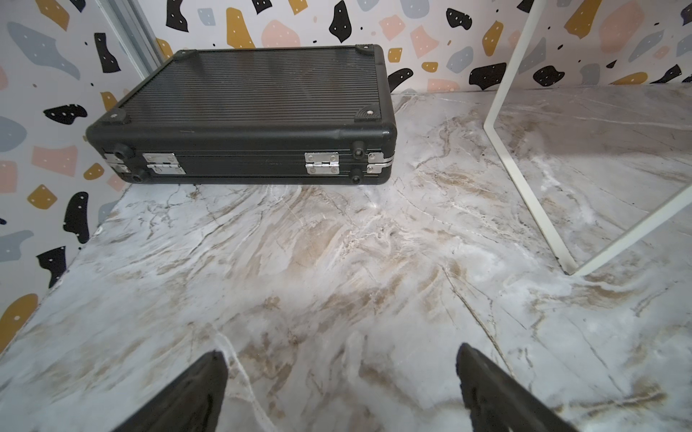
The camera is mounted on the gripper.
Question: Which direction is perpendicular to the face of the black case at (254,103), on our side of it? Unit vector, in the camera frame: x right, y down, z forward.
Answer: x=-0.02, y=-0.65, z=-0.76

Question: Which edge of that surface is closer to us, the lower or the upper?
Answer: lower

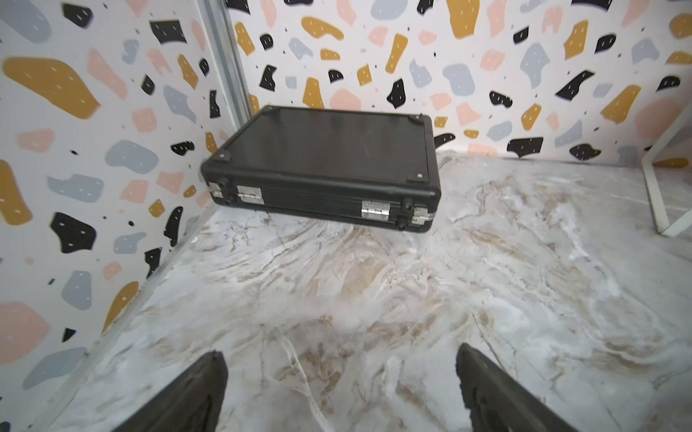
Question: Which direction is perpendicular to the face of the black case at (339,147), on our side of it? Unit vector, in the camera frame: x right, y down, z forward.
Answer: x=0.00, y=-0.73, z=-0.68

